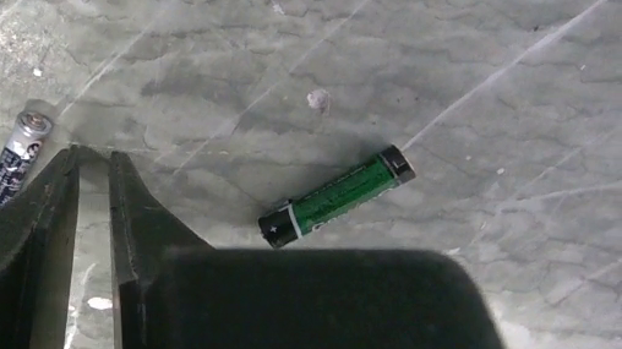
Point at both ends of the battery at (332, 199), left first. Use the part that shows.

(263, 236) and (406, 159)

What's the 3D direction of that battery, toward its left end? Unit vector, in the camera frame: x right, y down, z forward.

[-0.86, 0.51, 0.07]

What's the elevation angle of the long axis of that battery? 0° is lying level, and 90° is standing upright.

0 degrees.

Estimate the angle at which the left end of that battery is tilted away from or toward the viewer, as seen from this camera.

4 degrees away.

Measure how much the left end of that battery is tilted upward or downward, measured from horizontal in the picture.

28 degrees down.

